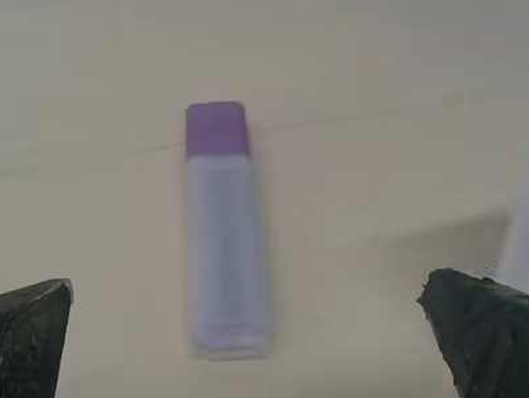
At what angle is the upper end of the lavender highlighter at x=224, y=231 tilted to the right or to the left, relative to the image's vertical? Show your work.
Ends: upper x=217, y=102; lower x=230, y=359
Result: left by 3 degrees
